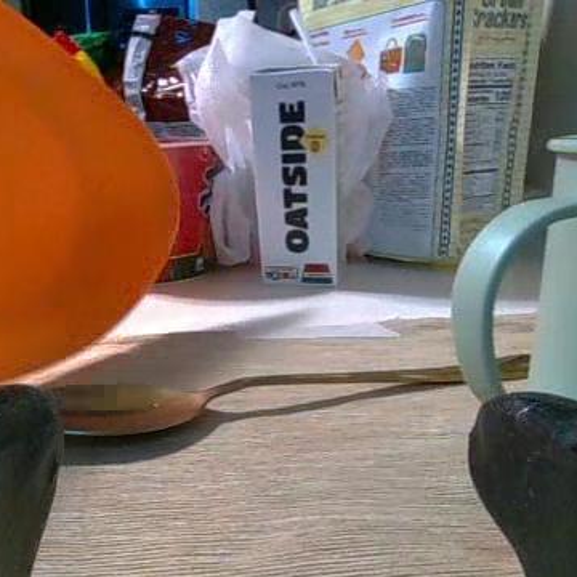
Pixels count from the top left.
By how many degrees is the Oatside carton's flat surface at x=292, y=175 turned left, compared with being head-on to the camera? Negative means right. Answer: 14
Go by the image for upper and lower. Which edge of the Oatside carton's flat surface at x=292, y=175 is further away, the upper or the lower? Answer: the lower edge
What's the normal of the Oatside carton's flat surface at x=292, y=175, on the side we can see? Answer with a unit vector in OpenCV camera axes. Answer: x=-0.24, y=0.35, z=-0.91
